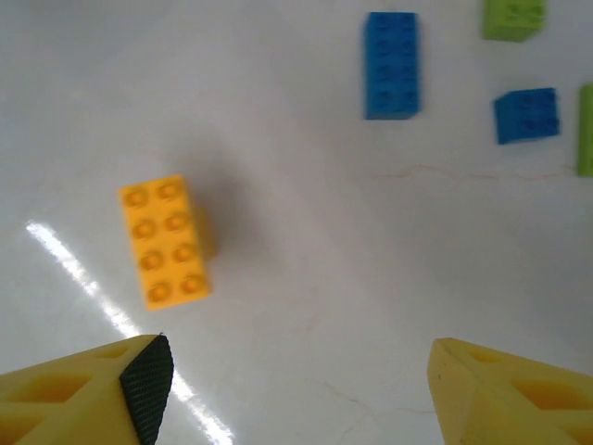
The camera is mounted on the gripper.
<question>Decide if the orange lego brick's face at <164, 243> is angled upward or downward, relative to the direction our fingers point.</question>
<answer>Up</answer>
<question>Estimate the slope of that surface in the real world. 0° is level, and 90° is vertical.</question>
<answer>3 degrees</answer>
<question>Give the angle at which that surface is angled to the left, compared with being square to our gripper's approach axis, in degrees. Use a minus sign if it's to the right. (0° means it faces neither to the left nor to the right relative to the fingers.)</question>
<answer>-8</answer>
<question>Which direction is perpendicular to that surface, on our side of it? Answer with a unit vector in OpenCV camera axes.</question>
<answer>(0.12, -0.03, -0.99)</answer>
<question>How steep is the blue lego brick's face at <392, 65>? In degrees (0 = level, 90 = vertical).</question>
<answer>6 degrees</answer>
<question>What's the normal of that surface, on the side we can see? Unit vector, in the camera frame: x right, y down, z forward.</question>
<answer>(-0.04, 0.02, -1.00)</answer>
